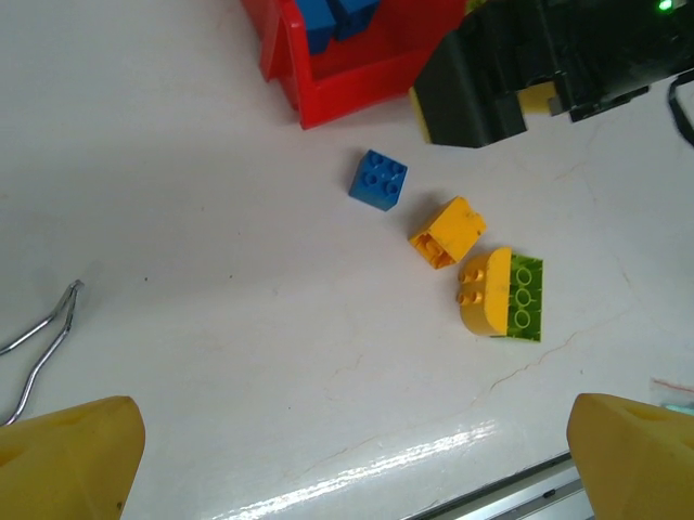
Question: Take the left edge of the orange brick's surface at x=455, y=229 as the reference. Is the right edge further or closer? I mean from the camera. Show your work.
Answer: Normal (right, down, forward): x=0.28, y=-0.18, z=-0.94
Result: Further

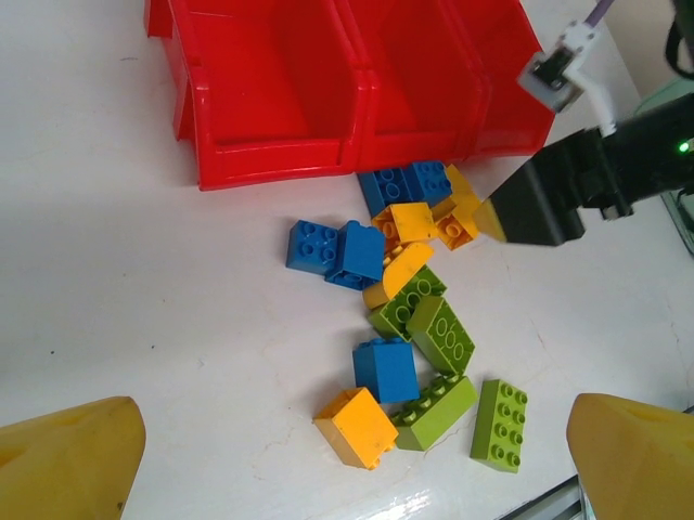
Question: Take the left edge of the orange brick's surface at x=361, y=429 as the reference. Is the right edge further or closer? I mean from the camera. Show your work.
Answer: Normal (right, down, forward): x=0.42, y=-0.30, z=-0.86
Result: Further

